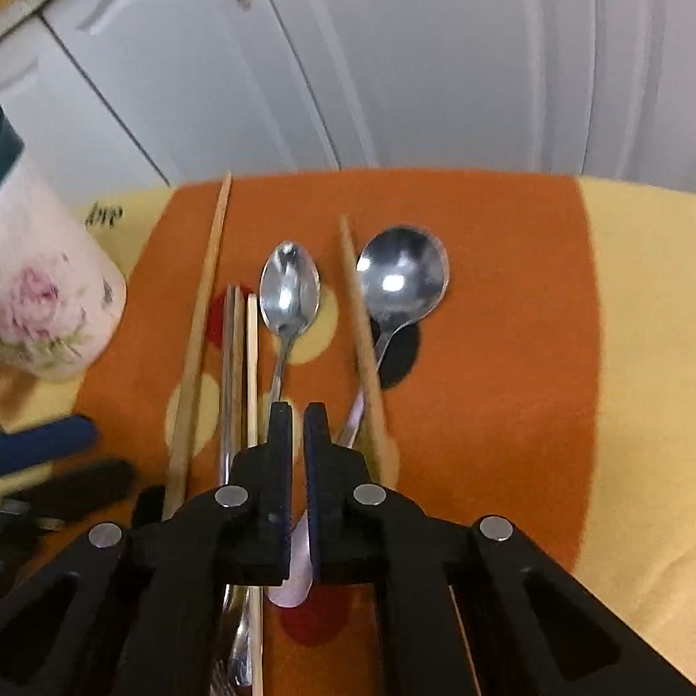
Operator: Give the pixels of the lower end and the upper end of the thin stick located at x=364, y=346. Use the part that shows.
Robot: x=383, y=478 and x=340, y=215
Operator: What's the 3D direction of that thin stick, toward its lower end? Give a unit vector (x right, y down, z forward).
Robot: x=0.13, y=0.90, z=-0.41
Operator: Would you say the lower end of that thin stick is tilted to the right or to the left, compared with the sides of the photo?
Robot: Right.
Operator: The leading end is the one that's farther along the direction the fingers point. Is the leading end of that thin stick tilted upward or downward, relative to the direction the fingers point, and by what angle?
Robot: 45° up.
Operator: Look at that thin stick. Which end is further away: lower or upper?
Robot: Upper.
